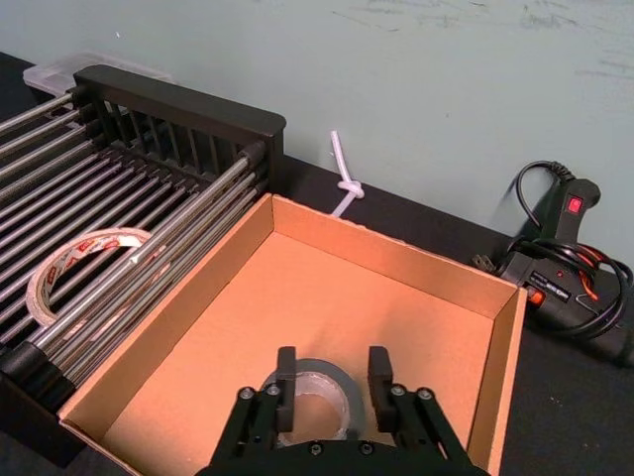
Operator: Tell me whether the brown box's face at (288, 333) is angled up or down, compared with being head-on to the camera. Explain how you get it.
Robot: Normal (right, down, forward): (0.03, -0.70, -0.72)
Result: Up
